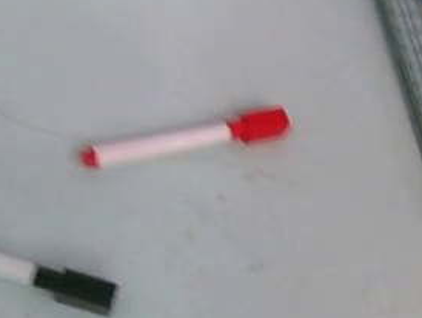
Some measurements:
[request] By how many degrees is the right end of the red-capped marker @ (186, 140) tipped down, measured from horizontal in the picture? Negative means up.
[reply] -11
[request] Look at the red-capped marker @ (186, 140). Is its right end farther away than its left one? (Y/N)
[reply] Y
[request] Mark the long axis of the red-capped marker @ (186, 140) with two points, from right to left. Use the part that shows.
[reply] (289, 119) and (79, 161)
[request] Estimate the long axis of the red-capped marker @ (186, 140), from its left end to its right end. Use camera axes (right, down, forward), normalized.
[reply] x=0.90, y=-0.20, z=0.38
